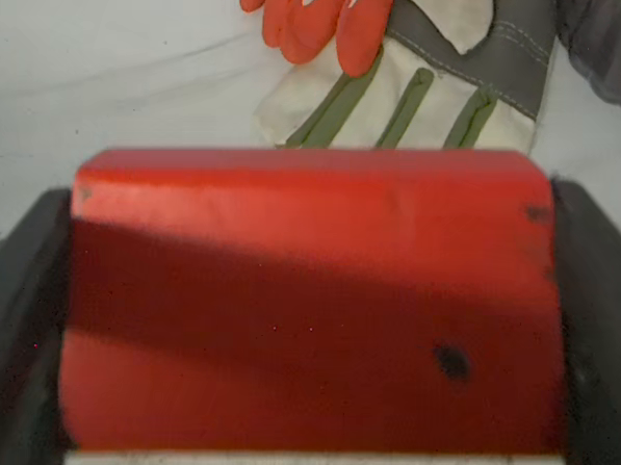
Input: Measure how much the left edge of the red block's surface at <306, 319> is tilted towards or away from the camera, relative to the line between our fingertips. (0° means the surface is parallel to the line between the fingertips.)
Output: 1° towards.
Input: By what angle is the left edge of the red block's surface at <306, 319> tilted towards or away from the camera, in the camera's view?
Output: 2° towards.
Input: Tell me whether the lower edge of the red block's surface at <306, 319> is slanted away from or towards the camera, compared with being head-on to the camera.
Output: Away.
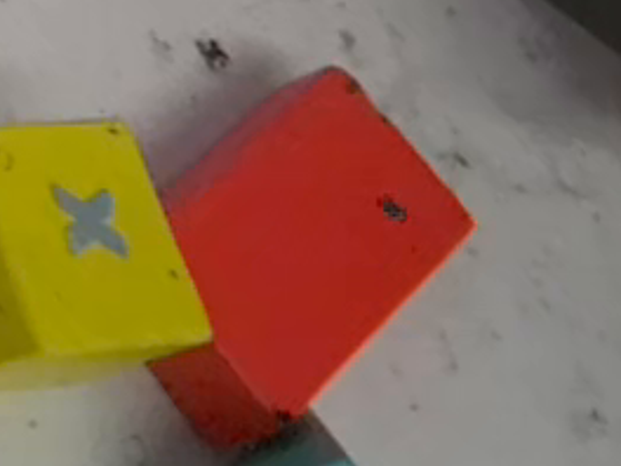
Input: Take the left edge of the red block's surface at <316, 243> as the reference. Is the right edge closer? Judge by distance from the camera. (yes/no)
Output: No.
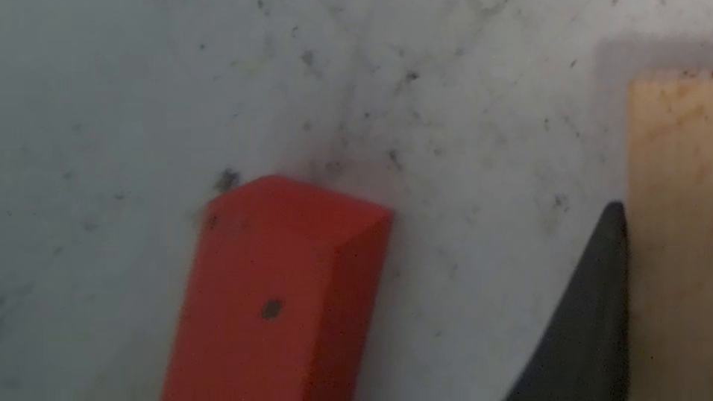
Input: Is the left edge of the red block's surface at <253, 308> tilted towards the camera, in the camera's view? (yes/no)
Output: No.
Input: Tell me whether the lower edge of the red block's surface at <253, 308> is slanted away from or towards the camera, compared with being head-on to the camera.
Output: Away.
